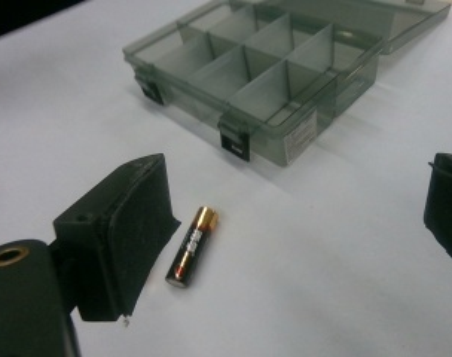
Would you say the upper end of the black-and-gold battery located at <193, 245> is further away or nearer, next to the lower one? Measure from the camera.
further away
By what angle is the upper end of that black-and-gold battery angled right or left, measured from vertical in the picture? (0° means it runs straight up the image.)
right by 26°
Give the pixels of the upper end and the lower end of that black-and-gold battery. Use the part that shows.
<211, 208> and <174, 285>
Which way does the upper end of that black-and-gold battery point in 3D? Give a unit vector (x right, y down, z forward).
(0.38, -0.78, 0.50)
